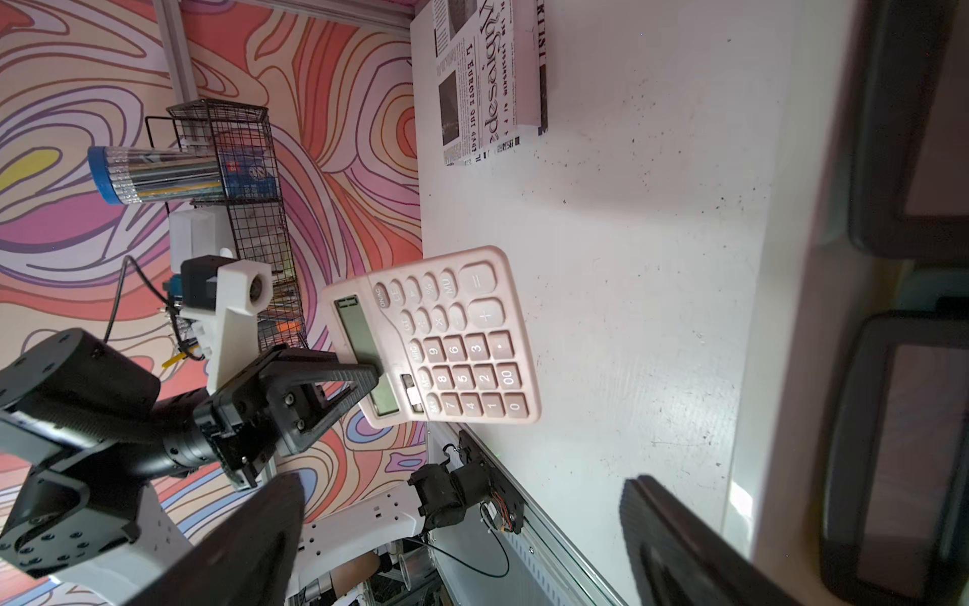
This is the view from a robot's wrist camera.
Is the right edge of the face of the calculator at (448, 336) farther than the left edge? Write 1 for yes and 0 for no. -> 0
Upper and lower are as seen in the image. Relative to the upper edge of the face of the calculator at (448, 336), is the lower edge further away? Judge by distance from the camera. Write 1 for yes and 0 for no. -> 1
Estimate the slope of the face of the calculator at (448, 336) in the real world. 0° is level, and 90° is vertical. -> 38°
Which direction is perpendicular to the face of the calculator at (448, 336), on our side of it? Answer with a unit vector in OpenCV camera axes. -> [-0.33, 0.35, -0.88]
